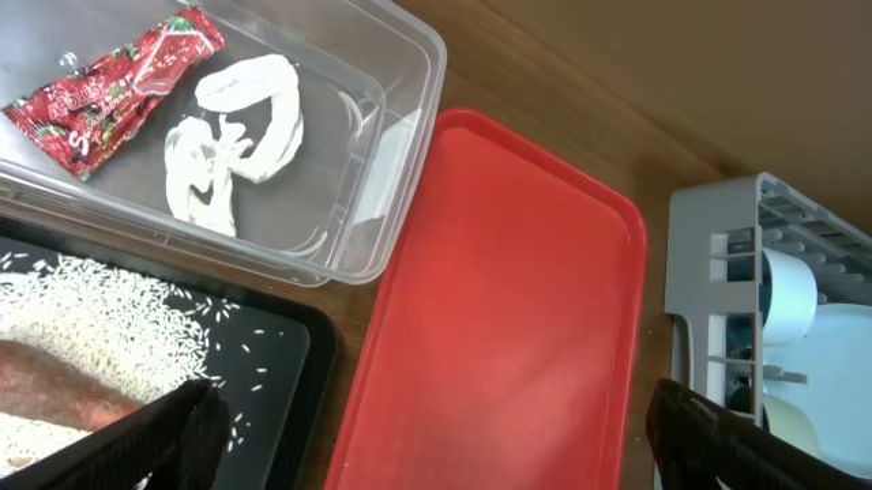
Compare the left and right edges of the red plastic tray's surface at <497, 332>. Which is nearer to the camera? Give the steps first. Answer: Normal (right, down, forward): [0.46, -0.14, -0.87]
Result: the left edge
